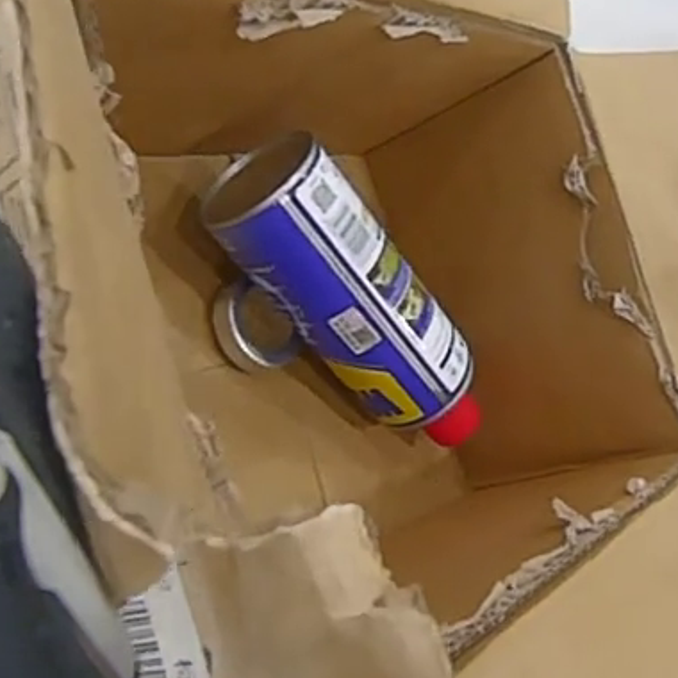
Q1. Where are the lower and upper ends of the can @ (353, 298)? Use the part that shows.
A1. (467, 437) and (240, 158)

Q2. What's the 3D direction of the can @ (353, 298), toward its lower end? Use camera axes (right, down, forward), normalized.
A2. [0.56, 0.65, 0.52]

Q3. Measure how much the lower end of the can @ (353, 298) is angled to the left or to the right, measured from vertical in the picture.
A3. 39° right.

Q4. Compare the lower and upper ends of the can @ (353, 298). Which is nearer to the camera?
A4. Upper.

